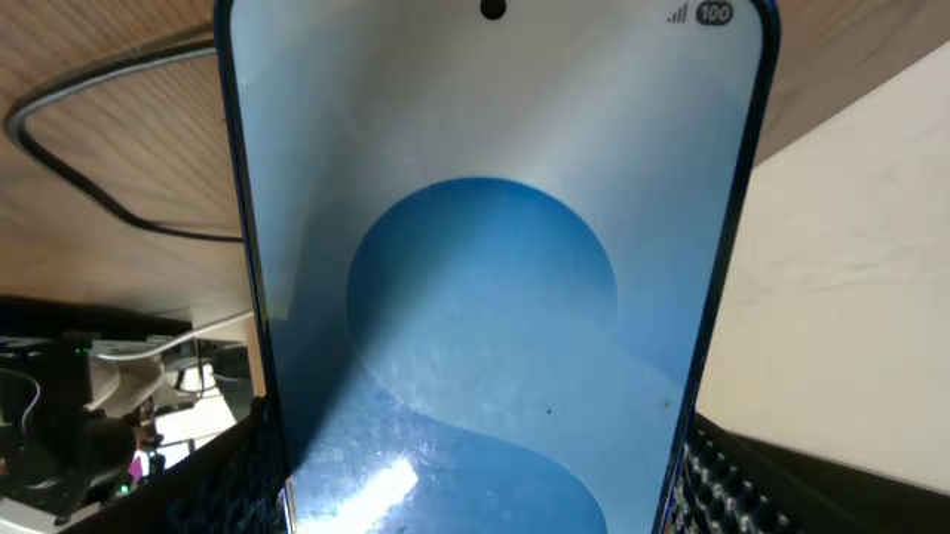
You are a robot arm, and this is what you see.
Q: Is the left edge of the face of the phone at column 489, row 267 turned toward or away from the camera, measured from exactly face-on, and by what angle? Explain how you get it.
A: Normal (right, down, forward): x=-0.05, y=0.33, z=-0.94
Result: 1° away
